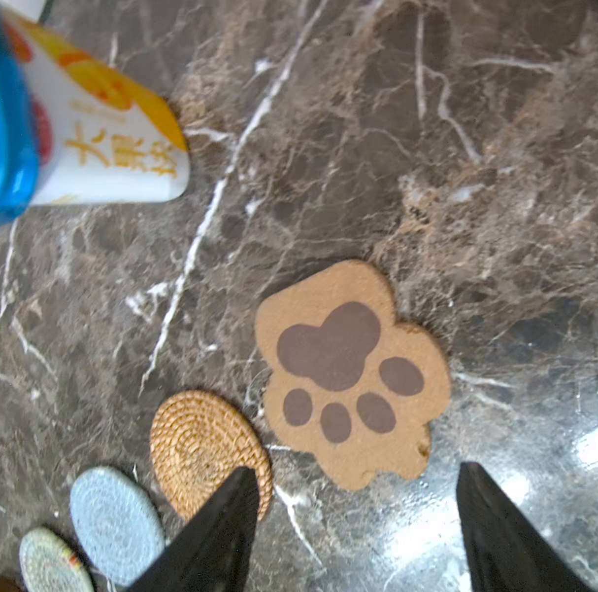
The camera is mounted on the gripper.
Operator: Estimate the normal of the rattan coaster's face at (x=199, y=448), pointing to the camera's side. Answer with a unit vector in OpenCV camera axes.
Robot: (-0.47, 0.17, -0.87)
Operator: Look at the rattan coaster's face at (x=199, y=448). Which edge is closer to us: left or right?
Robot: Right
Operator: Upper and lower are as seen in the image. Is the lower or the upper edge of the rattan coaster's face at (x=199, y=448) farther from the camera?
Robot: Lower
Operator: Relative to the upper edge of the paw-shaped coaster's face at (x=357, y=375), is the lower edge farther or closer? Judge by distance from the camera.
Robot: Farther
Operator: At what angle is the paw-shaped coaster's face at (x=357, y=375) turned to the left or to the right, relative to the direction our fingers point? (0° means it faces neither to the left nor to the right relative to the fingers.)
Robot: 19 degrees left
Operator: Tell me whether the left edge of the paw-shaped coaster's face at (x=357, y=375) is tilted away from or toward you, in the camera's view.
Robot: Away
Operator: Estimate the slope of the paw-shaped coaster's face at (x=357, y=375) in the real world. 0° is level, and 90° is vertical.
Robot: 0 degrees
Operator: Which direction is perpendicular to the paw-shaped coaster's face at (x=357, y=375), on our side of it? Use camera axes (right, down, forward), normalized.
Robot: (-0.48, 0.17, -0.86)
